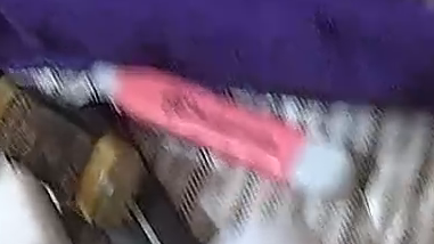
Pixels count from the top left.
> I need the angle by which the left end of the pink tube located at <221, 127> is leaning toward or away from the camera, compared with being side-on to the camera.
27° away.
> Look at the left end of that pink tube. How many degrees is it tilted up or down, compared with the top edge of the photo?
24° up.
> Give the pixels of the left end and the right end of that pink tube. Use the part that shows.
<93, 70> and <350, 183>
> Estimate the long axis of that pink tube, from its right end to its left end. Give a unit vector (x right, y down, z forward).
(-0.82, -0.36, 0.45)
